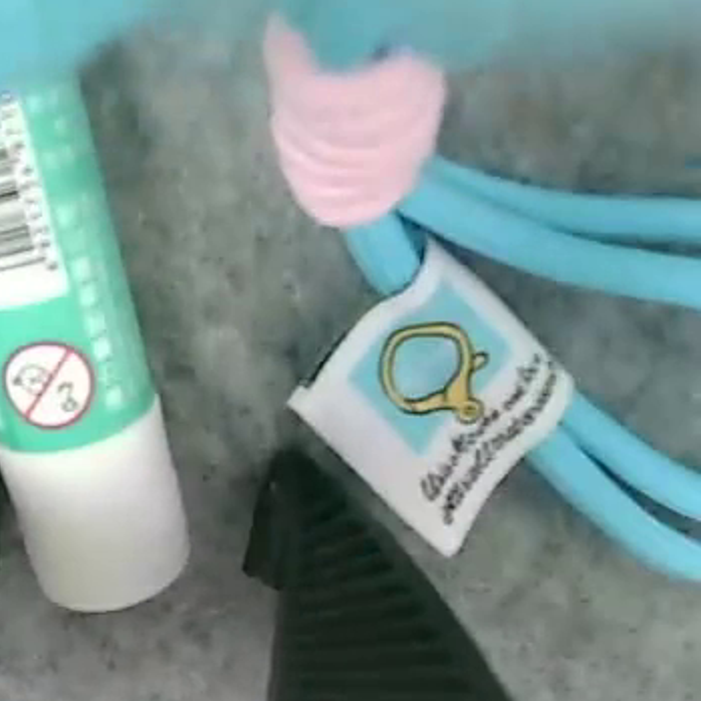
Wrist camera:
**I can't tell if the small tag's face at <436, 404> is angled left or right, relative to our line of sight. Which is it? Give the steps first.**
Normal (right, down, forward): (0.31, 0.33, -0.89)
Result: right

